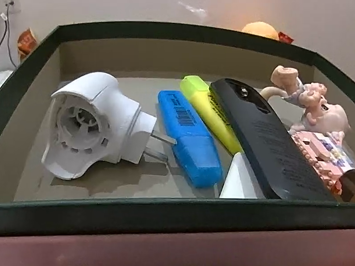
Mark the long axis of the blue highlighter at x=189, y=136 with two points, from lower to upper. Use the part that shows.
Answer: x=211, y=186 and x=166, y=88
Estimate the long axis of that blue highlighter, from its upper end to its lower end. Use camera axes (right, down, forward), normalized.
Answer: [0.23, 0.57, -0.79]
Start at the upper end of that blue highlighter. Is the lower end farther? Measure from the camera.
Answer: no
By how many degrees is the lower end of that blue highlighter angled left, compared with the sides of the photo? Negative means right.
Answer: -25
